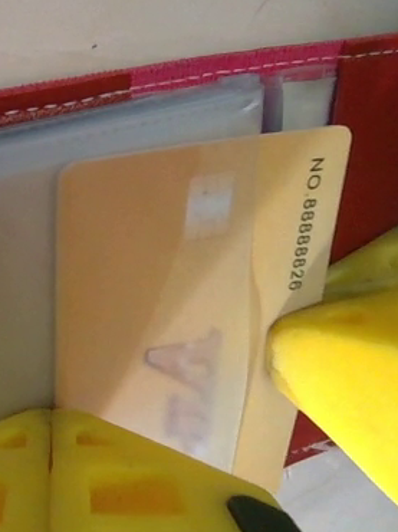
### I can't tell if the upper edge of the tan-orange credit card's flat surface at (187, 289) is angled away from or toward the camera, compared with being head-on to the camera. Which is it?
toward the camera

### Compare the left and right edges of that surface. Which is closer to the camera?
the left edge

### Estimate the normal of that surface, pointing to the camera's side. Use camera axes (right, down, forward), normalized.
x=0.60, y=0.42, z=-0.68

